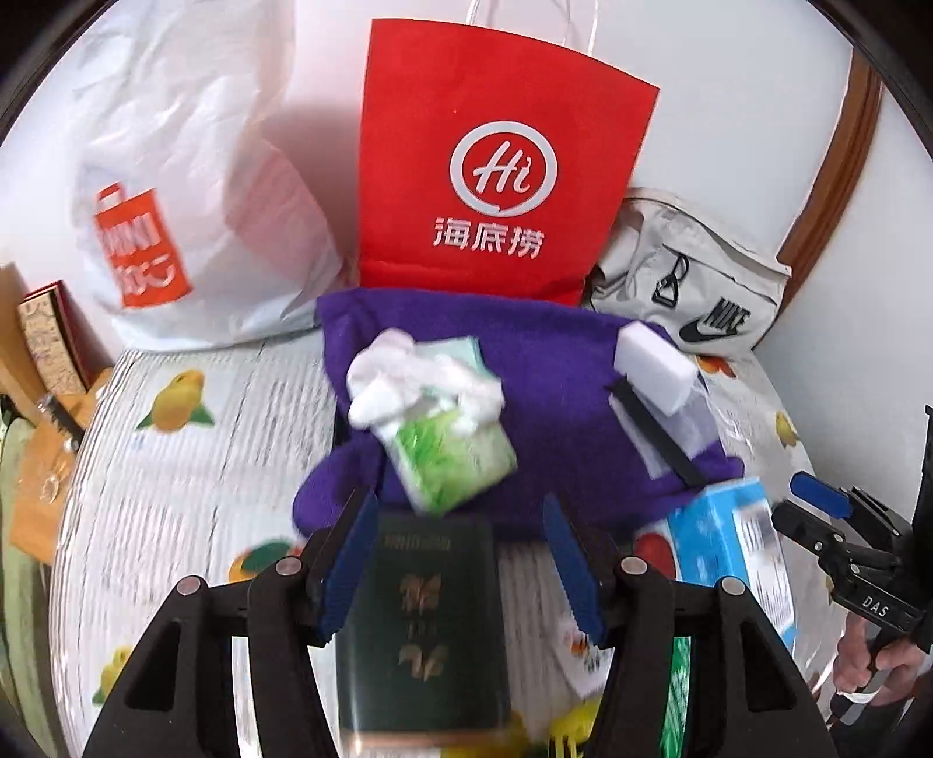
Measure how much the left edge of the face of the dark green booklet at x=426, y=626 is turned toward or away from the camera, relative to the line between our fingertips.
9° toward the camera
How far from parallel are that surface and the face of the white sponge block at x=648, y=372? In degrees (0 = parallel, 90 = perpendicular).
85°
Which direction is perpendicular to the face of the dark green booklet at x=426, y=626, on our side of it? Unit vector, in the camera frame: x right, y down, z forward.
x=0.18, y=-0.63, z=-0.75
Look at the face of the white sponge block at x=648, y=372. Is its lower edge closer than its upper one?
no
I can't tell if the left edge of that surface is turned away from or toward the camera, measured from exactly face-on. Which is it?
away from the camera
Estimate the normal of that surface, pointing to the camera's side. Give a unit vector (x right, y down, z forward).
x=-0.84, y=0.37, z=-0.39
